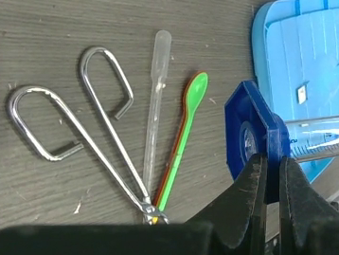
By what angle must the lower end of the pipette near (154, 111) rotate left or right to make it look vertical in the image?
turn it right by 7 deg
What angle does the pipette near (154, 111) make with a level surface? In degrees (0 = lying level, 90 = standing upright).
3 deg
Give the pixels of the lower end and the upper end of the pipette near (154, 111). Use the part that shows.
(145, 193) and (164, 30)
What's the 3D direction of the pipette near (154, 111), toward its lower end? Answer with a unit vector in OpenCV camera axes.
[-0.11, 0.99, 0.03]
